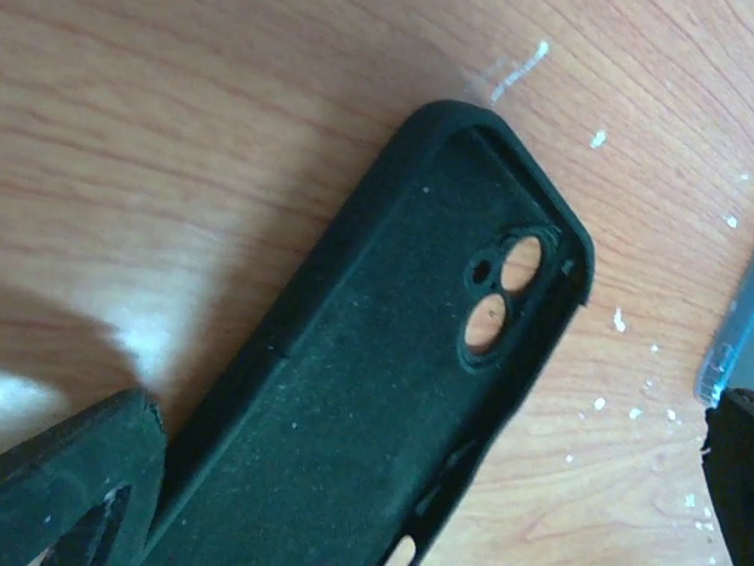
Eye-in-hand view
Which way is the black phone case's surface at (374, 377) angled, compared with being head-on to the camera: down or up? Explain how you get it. Normal (right, down, forward): (0.58, 0.37, -0.73)
Result: Down
